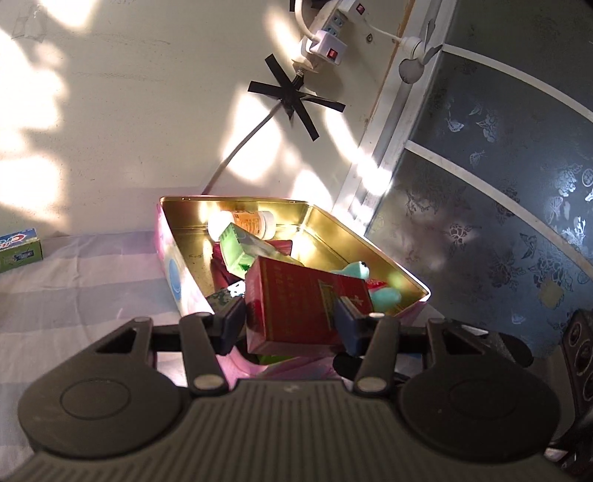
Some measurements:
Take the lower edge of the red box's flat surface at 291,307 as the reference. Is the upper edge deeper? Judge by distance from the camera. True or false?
true
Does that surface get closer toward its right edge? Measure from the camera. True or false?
false
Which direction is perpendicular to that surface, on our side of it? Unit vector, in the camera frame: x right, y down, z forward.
(0.51, -0.62, -0.59)
